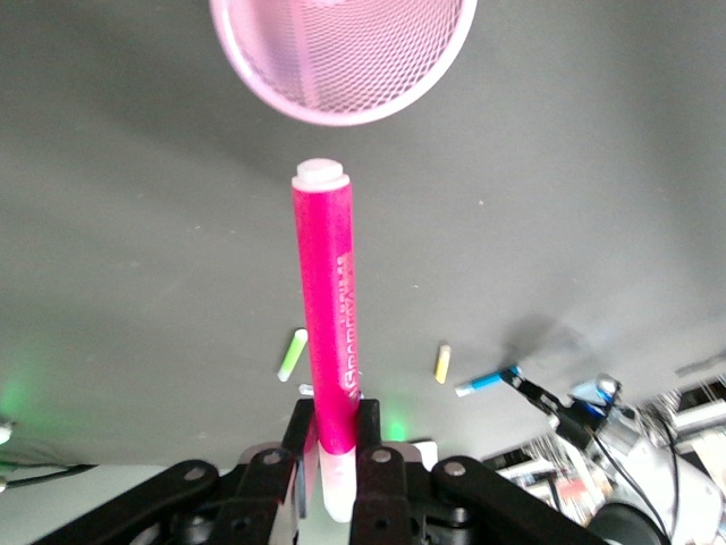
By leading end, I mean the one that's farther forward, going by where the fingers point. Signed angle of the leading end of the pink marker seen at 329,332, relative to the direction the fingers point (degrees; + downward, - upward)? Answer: 65
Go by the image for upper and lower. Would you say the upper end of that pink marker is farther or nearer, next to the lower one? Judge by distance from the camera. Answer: Nearer
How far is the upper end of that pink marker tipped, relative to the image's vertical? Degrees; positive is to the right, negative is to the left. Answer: -4
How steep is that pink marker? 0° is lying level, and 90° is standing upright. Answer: 26°
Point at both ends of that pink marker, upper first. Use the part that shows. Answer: 318,159 and 342,522
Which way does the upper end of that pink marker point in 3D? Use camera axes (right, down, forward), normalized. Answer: (-0.01, -0.87, -0.48)
